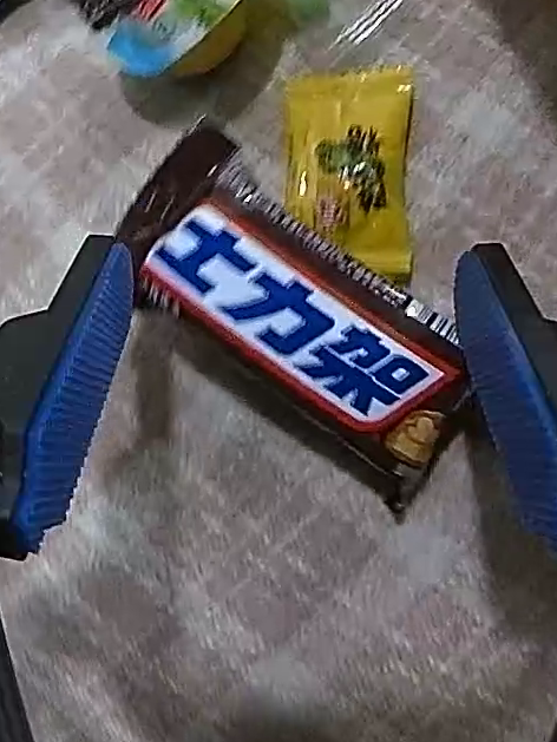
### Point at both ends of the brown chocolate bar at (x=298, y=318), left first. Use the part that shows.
(x=138, y=182) and (x=463, y=445)

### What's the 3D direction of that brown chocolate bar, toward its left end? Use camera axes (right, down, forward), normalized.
[-0.76, -0.64, 0.12]

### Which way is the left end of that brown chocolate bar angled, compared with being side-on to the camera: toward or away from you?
Away from me

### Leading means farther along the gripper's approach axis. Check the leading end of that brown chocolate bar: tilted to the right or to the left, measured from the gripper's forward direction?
To the left

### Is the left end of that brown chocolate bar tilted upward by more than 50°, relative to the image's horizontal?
No

